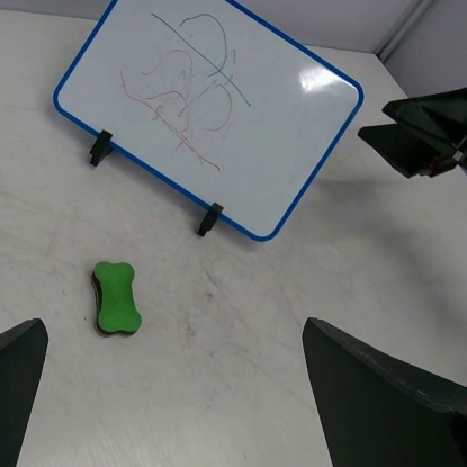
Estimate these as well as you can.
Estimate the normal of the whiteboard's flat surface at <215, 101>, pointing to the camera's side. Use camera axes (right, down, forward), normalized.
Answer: x=0.11, y=-0.04, z=-0.99
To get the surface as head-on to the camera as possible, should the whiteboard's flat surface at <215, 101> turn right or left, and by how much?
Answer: Turn it left by 4 degrees.
